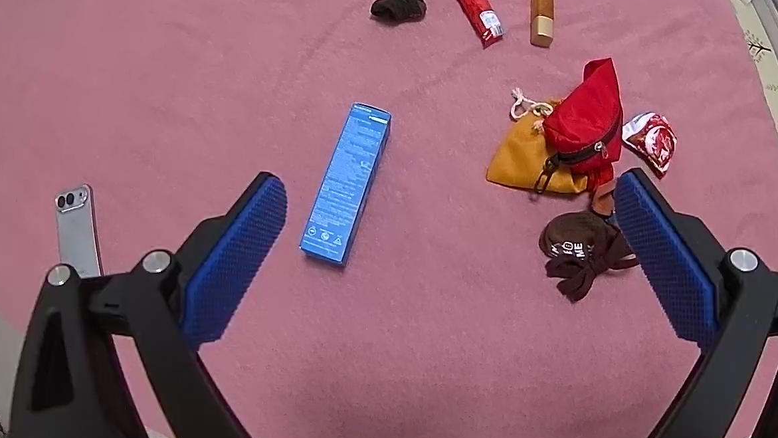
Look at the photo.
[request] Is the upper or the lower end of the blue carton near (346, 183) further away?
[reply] The upper end.
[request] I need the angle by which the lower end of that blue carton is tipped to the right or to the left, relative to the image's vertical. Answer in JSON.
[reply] {"direction": "left", "degrees": 20}
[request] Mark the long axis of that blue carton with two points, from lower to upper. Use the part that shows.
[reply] (319, 260) and (374, 106)
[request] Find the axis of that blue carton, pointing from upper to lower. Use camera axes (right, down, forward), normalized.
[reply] (-0.29, 0.94, -0.19)
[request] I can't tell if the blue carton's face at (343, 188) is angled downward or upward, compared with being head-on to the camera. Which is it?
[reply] Up.
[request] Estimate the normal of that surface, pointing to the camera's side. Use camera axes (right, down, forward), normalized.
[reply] (0.01, -0.20, -0.98)
